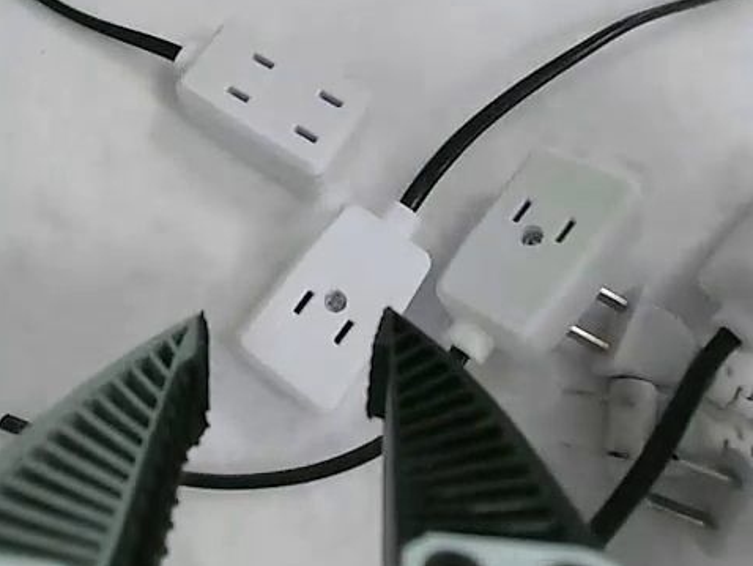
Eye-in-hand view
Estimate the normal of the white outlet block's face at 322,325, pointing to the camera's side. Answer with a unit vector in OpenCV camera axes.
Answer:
[0.14, -0.19, -0.97]
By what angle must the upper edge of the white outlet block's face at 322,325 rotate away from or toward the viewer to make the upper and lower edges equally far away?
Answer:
turn it 8° toward the viewer
